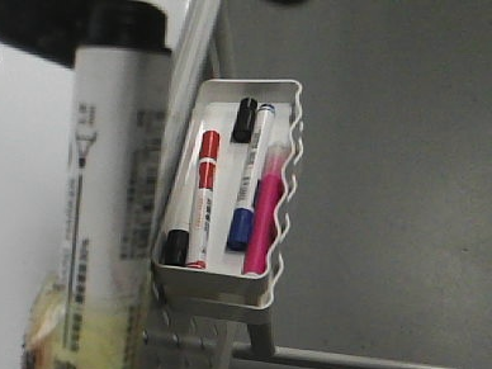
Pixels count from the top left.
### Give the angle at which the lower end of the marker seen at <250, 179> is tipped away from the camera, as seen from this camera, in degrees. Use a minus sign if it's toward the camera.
-39

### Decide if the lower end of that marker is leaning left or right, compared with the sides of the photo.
left

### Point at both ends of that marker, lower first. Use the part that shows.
<234, 250> and <267, 104>

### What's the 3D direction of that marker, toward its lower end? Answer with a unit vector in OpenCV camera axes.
[-0.16, 0.78, -0.61]

